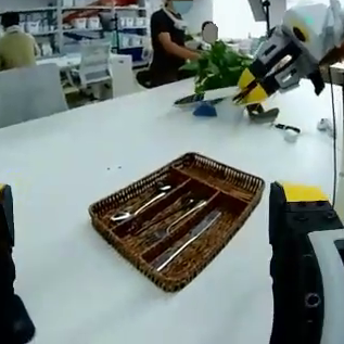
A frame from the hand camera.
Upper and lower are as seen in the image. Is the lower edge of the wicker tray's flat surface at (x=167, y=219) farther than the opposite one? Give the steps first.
Normal (right, down, forward): x=0.04, y=-0.80, z=-0.59
Result: no
